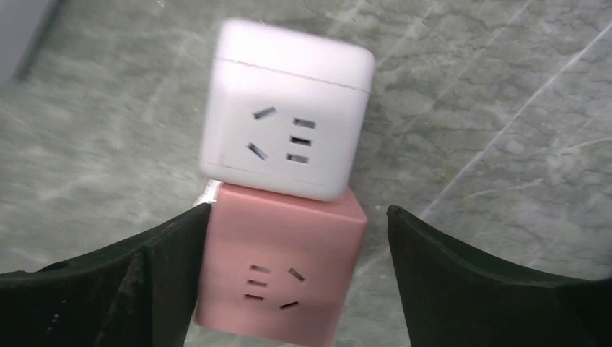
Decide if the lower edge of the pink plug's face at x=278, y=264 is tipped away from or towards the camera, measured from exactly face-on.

Away

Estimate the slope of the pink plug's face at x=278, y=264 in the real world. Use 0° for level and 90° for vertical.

1°

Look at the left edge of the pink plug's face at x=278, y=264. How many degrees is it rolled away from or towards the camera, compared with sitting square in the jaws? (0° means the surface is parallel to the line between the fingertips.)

Towards by 1°

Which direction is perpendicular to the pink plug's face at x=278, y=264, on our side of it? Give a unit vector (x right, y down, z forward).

x=0.00, y=0.21, z=-0.98

